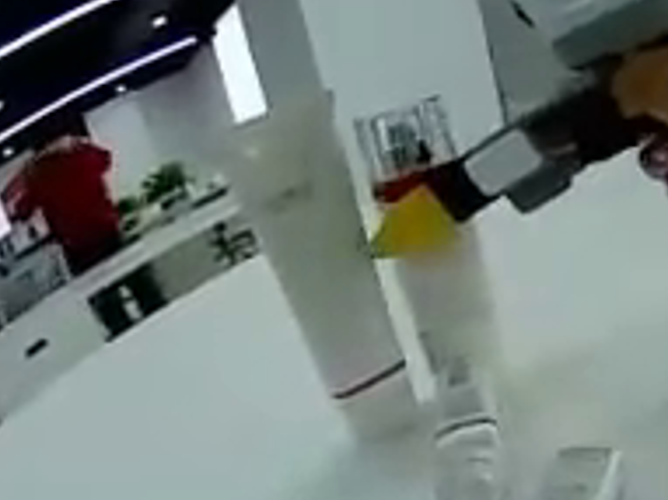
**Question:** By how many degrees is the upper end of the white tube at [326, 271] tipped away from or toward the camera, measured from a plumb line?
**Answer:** 2° away from the camera

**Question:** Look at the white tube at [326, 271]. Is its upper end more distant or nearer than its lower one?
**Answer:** nearer

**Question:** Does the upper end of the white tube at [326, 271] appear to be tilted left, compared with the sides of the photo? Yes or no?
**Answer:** yes

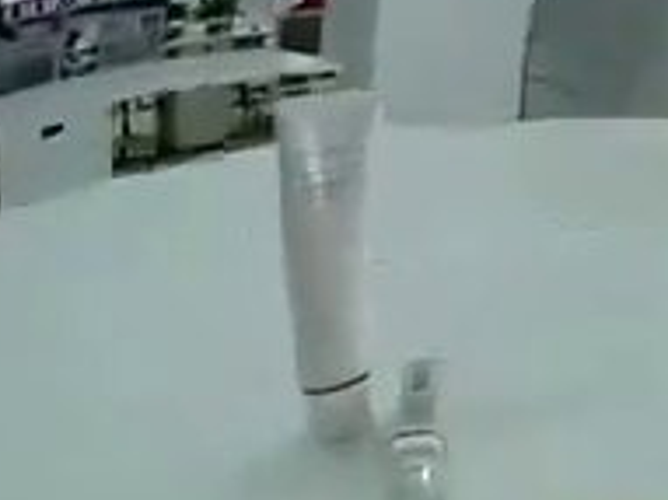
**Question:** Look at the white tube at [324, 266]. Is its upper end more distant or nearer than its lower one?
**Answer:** nearer

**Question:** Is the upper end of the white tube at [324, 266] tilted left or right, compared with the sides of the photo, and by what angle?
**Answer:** 2° left

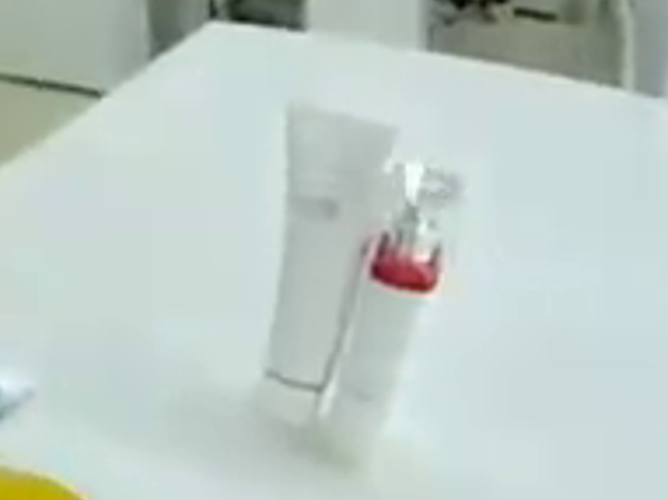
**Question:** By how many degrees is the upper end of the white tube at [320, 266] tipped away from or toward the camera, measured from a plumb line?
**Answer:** 4° away from the camera

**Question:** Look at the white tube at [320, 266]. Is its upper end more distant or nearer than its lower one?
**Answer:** nearer

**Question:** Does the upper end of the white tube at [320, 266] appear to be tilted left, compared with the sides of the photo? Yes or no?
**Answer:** no

